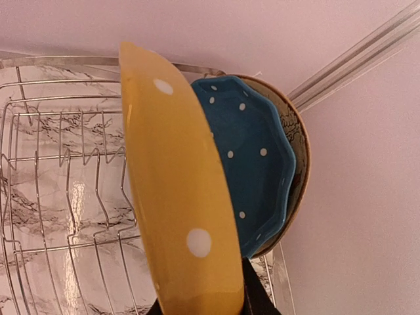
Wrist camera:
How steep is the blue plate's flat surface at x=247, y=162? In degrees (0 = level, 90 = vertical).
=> 76°
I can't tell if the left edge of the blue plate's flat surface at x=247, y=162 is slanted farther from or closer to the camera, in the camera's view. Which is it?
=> Farther
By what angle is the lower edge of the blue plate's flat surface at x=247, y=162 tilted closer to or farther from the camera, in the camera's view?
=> Farther by 1°
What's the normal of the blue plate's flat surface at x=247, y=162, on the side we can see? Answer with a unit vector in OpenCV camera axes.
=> x=-0.70, y=0.00, z=-0.72
